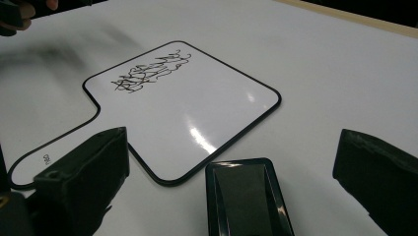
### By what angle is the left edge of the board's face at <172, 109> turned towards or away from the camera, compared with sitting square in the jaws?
4° away.

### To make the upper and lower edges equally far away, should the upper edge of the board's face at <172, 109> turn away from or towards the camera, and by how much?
Turn it 47° towards the camera.

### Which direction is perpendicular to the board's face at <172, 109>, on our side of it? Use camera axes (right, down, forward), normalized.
[-0.06, -0.69, -0.72]

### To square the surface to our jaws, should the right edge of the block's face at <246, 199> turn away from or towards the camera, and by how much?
Turn it 5° away from the camera.

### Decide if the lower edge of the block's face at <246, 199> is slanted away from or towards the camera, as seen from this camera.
Towards.

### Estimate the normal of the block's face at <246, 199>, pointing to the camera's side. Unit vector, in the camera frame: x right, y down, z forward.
[-0.08, -0.68, -0.73]

